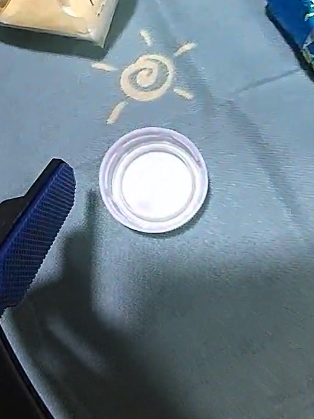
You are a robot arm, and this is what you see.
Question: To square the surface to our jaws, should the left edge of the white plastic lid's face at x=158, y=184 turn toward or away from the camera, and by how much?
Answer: Turn it 2° toward the camera

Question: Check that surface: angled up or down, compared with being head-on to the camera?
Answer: Up

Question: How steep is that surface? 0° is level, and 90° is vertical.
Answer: 2°

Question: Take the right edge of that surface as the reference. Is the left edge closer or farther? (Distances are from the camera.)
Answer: Farther

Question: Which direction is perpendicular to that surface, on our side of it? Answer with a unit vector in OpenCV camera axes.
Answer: [-0.15, -0.10, -0.98]

